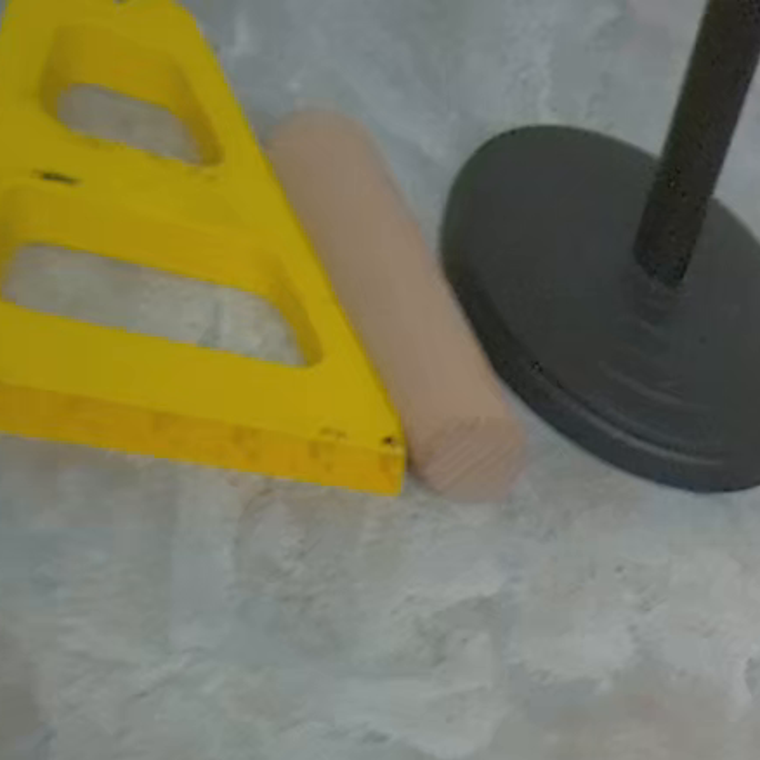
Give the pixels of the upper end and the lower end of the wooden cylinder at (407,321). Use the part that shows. (302,110) and (495,499)
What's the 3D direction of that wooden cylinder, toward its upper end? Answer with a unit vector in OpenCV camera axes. x=-0.29, y=-0.69, z=0.66
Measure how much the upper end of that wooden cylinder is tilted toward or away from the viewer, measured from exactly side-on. Away by 43 degrees
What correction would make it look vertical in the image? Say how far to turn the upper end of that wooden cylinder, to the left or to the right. Turn it right by 27 degrees
